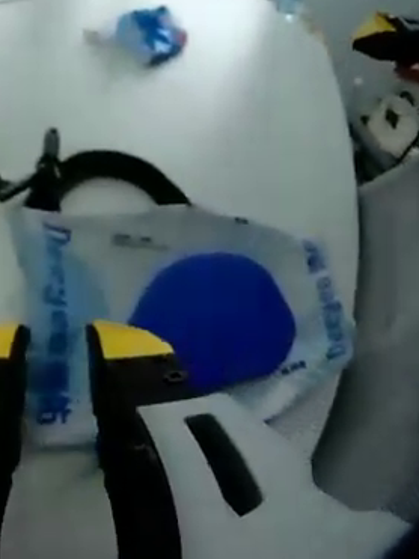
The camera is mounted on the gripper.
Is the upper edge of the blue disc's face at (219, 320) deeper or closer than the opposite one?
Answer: Deeper.
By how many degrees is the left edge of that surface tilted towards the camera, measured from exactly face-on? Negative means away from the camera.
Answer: 36
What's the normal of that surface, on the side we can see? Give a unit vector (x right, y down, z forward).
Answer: (0.54, -0.29, -0.79)
